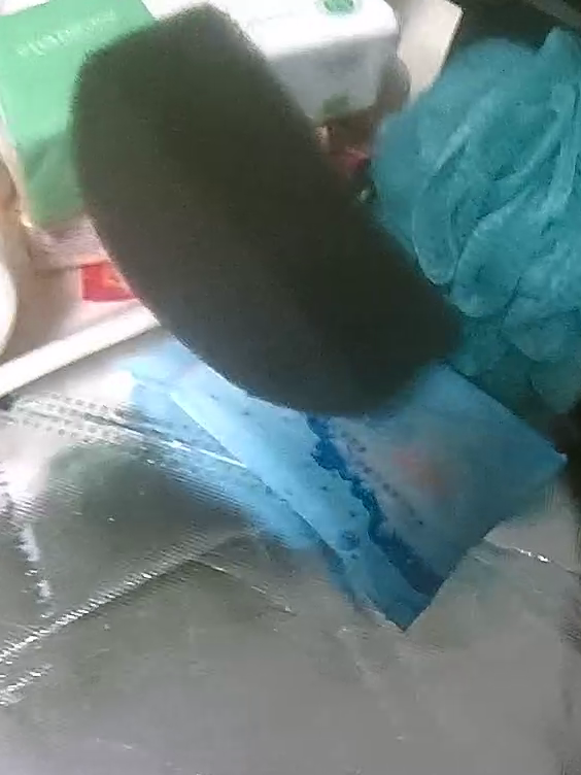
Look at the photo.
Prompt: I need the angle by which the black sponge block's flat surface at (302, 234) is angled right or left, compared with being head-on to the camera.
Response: right by 21°

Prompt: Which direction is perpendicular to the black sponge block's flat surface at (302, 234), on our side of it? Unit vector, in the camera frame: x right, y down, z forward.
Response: (0.34, -0.01, -0.94)

